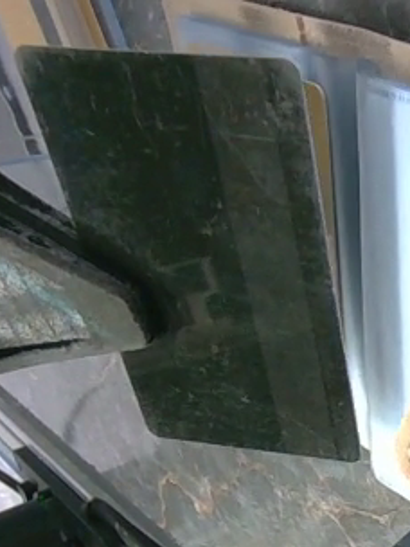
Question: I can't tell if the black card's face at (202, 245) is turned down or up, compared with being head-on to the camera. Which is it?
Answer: down

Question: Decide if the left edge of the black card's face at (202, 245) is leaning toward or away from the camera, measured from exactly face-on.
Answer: away

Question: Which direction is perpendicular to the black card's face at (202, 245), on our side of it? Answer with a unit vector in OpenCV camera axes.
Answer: (-0.48, 0.40, -0.78)

